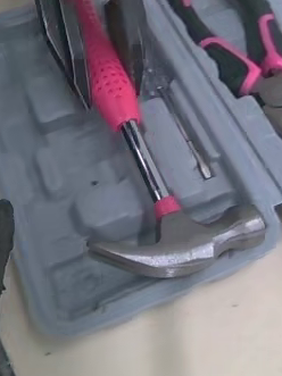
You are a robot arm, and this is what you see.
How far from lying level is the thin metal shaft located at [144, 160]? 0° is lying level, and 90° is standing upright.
12 degrees.

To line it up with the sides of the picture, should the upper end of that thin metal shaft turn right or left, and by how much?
Turn it 25 degrees right.

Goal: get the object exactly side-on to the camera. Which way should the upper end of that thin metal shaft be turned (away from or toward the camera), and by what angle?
Turn it 15 degrees toward the camera.

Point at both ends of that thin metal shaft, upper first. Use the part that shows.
[127, 122] and [162, 199]

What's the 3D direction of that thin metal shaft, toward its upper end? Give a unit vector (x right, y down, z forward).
x=-0.40, y=-0.89, z=0.21

